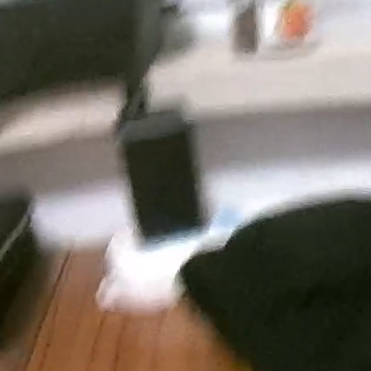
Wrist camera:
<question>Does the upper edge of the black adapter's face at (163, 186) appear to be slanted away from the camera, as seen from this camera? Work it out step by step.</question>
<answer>Normal (right, down, forward): [0.13, 0.33, -0.93]
Result: Nope.</answer>
